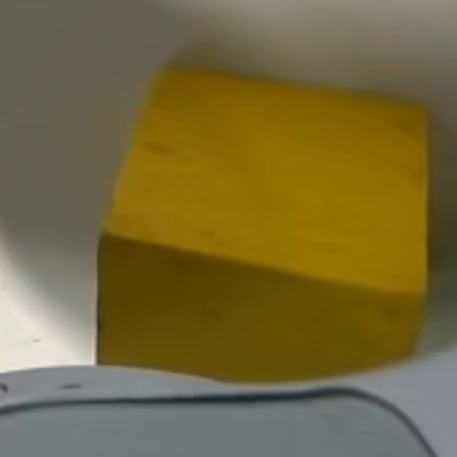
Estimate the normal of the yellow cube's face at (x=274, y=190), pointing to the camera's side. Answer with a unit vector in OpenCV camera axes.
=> x=0.14, y=-0.72, z=-0.68
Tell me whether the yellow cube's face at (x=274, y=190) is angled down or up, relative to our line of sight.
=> Up.
